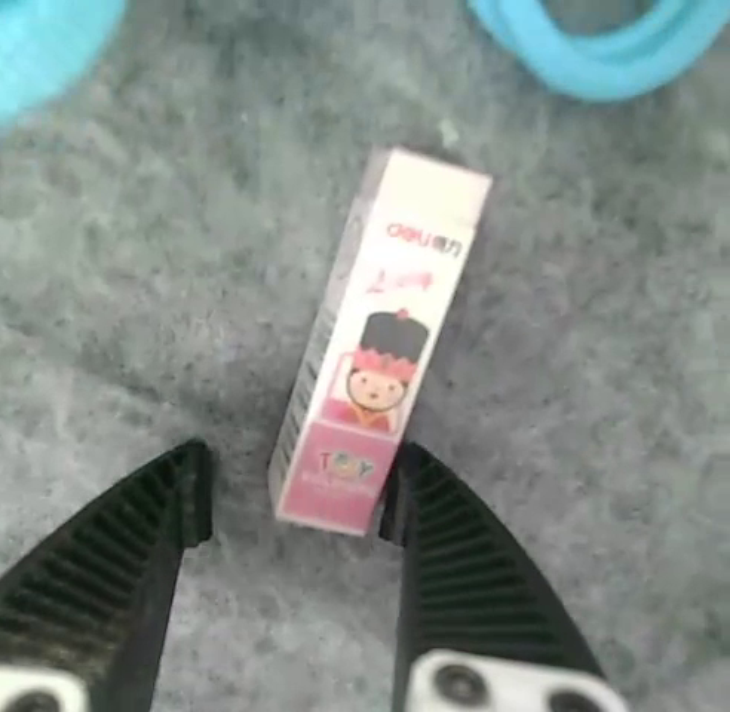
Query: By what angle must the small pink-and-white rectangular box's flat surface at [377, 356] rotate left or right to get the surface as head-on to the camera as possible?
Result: turn it left by 12 deg
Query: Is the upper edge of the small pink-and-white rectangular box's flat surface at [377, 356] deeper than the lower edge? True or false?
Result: false
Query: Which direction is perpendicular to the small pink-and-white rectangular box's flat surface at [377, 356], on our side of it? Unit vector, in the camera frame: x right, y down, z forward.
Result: [0.18, 0.23, -0.96]
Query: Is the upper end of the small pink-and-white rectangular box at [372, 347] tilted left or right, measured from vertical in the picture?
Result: right
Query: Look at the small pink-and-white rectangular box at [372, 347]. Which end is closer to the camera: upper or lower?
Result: the upper end
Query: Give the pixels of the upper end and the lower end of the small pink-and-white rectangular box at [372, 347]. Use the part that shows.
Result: [428, 155] and [319, 533]
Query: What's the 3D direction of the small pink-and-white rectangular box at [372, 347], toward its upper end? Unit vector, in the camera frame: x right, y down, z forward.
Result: [0.27, -0.95, -0.17]
